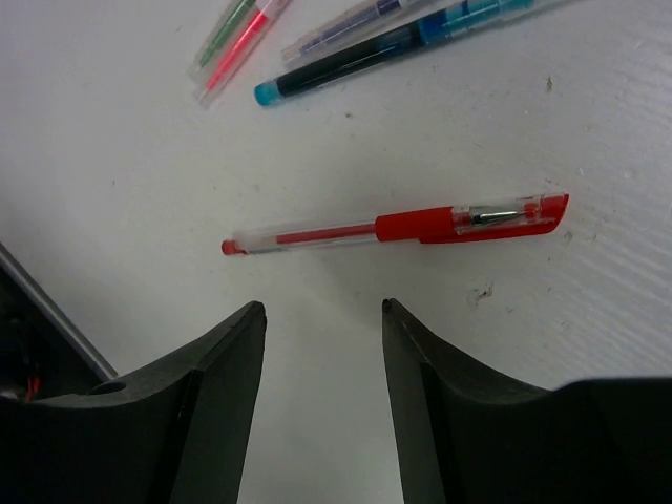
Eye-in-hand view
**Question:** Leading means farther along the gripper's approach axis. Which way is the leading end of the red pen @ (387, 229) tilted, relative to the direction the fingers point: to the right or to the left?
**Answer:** Left.

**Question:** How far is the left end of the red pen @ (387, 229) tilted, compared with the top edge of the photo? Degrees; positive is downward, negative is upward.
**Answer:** 5

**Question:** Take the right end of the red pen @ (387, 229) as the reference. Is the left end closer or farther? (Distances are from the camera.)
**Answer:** Farther.

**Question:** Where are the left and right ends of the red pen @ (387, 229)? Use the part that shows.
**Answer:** (221, 245) and (569, 213)

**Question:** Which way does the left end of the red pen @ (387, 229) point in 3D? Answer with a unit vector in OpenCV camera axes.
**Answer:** (-0.84, 0.05, 0.54)

